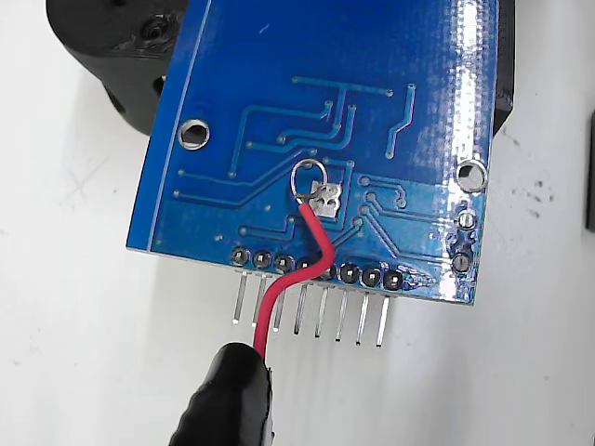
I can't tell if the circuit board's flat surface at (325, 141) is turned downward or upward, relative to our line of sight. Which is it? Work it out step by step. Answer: Normal (right, down, forward): (-0.06, -0.22, -0.97)
Result: Up
